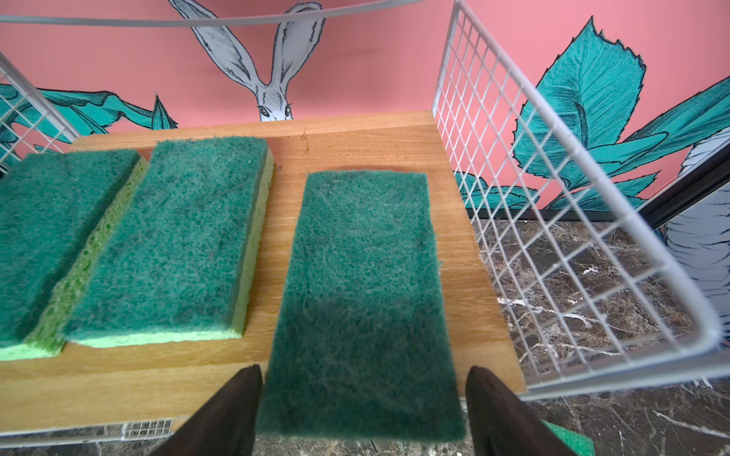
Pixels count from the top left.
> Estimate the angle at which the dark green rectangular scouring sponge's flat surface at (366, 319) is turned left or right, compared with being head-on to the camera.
left by 2°
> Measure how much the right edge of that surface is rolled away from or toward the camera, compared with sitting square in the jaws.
toward by 3°
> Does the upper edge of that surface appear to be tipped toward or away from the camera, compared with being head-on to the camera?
away
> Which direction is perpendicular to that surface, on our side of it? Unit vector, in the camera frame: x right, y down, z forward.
x=-0.04, y=-0.57, z=-0.82
